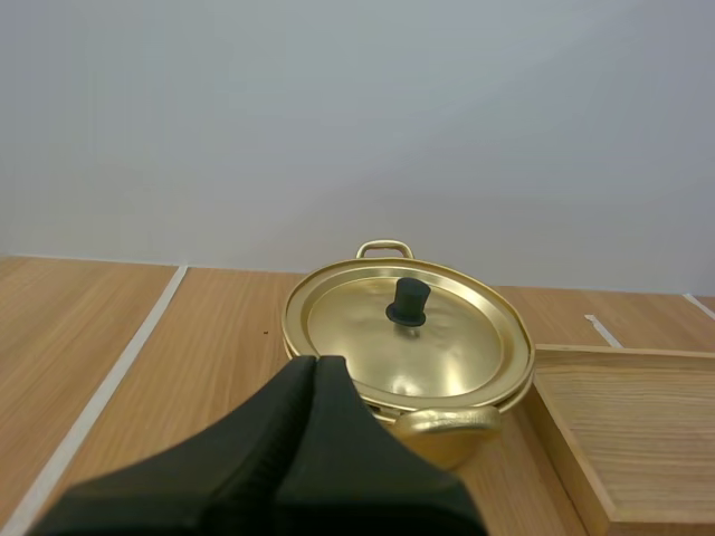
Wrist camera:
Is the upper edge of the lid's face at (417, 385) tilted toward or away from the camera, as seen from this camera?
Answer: away from the camera
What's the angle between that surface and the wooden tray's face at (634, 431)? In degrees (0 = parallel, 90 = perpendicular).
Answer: 2 degrees
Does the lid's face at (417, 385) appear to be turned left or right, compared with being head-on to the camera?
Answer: right
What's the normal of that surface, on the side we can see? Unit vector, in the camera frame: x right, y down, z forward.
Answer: x=0.09, y=-0.87, z=-0.48
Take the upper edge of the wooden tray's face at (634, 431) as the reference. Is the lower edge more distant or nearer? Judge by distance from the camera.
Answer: nearer
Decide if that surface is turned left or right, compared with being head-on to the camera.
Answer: right
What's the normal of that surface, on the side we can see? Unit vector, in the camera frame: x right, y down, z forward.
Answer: x=0.09, y=-0.89, z=-0.45
